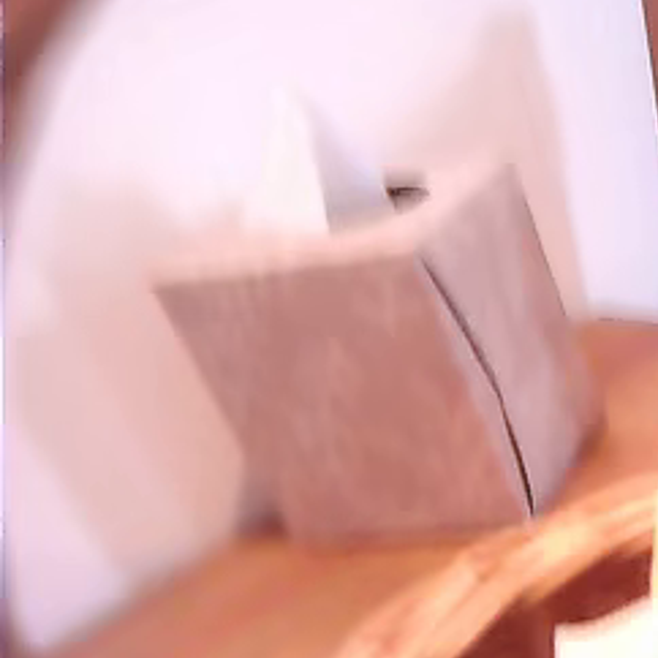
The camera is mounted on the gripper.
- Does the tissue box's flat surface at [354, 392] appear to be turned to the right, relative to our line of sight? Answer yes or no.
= no
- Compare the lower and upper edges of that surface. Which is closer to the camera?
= upper
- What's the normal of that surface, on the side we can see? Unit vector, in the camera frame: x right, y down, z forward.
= [-0.44, 0.45, -0.78]
